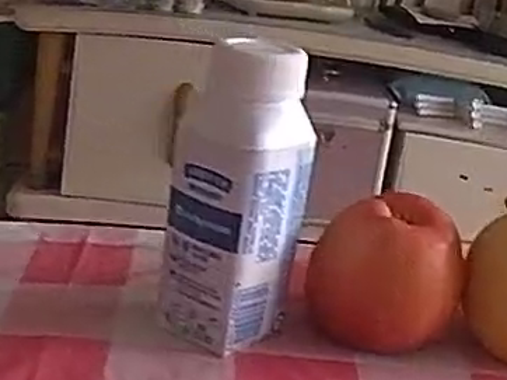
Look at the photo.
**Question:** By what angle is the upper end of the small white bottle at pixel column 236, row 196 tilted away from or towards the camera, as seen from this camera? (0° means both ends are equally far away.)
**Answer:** towards by 17°

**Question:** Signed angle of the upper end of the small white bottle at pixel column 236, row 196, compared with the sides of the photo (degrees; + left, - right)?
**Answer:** -8

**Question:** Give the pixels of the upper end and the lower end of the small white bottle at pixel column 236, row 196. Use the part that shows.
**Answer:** column 259, row 40 and column 217, row 353

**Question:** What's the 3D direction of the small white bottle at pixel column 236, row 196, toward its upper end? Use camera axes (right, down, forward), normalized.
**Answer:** (0.13, -0.95, -0.27)

